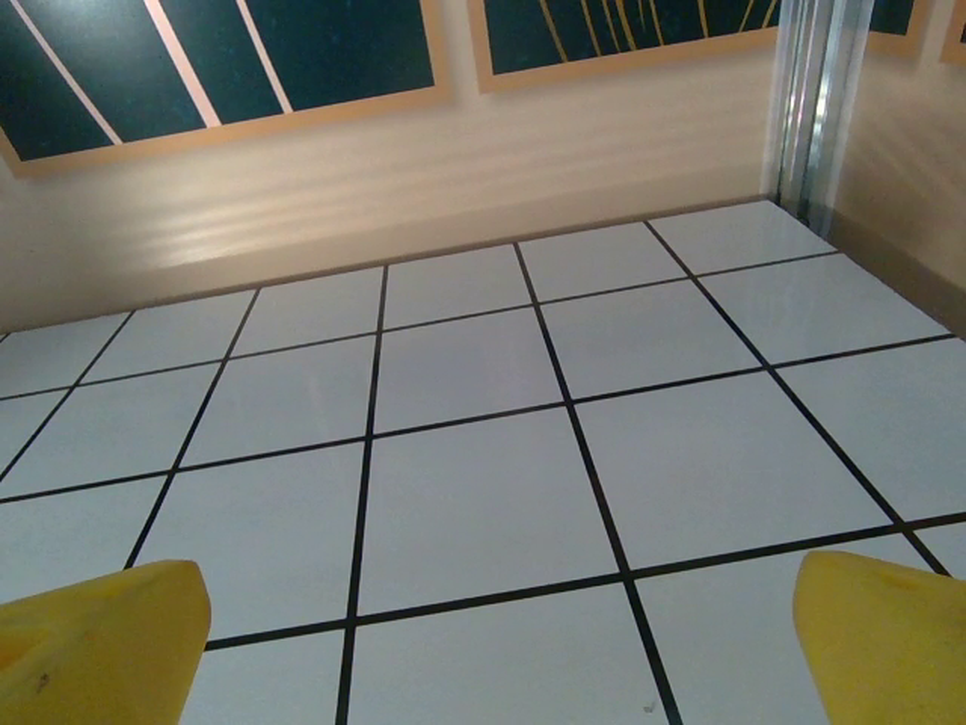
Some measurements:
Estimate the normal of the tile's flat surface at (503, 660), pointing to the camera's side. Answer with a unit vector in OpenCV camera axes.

[-0.14, -0.81, -0.56]

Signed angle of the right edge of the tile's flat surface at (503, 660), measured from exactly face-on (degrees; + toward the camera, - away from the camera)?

8

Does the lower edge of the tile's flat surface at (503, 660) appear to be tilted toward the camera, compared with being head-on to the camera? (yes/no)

yes

